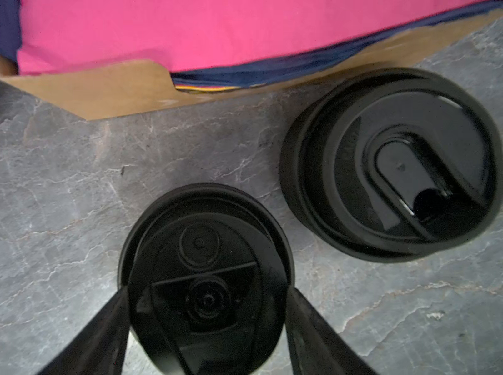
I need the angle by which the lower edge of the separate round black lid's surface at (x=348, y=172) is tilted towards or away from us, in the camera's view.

1 deg away

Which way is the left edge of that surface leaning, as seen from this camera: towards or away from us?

towards

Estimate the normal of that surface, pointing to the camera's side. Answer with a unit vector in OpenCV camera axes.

x=0.08, y=0.08, z=-0.99

